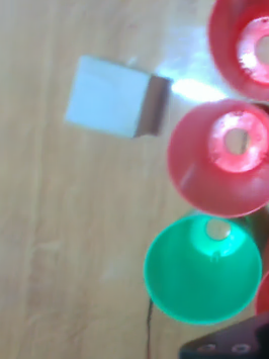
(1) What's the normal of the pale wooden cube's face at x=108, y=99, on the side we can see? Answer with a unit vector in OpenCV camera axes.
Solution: (-0.26, 0.18, -0.95)
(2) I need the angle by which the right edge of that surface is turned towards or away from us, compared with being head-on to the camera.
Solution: 18 deg towards
